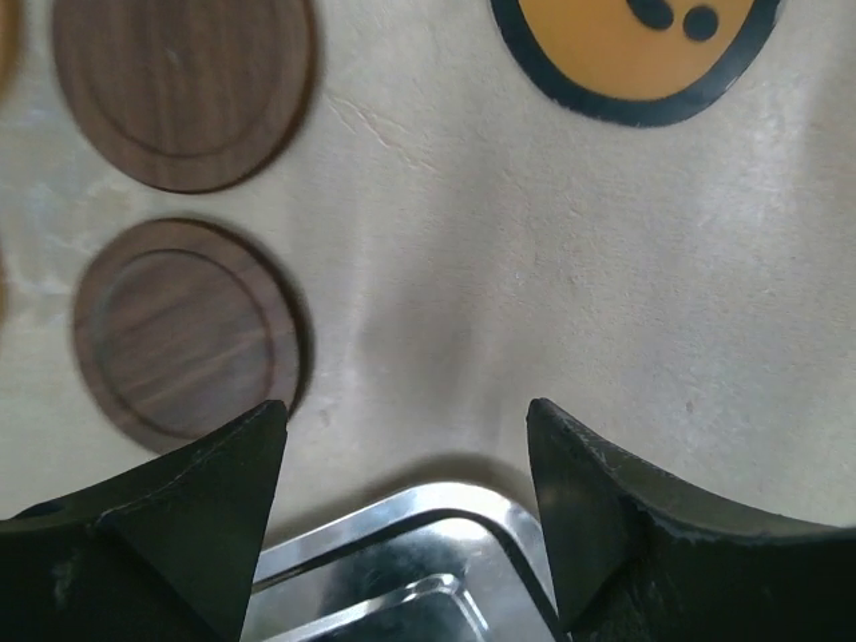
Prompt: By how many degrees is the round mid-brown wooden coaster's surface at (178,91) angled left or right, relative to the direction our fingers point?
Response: left by 12 degrees

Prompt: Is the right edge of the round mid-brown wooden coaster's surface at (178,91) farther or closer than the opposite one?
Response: closer

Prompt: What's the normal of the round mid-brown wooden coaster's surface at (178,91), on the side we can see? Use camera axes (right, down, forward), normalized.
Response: [-0.17, 0.20, -0.97]

